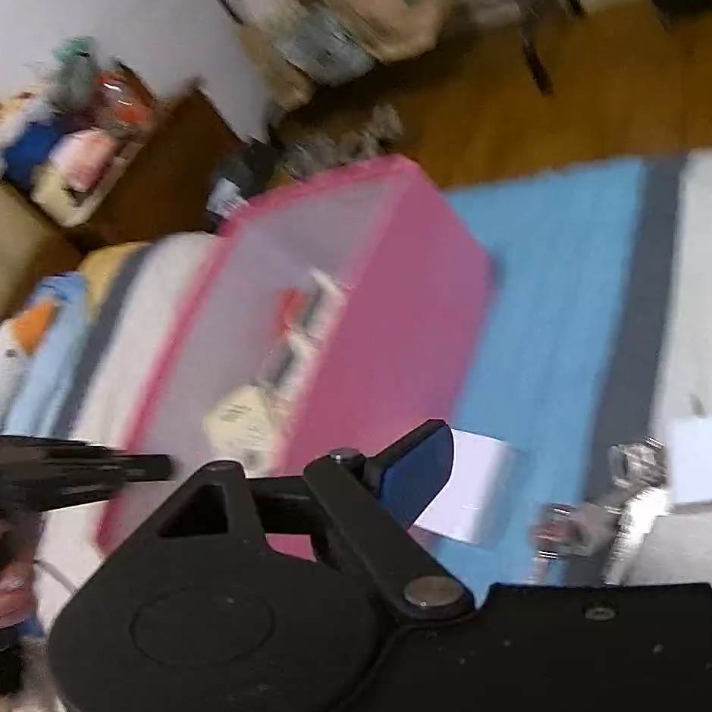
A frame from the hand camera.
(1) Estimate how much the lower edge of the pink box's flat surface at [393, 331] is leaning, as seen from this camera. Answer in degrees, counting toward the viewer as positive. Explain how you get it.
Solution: Normal (right, down, forward): (0.65, -0.01, -0.76)
Result: 3
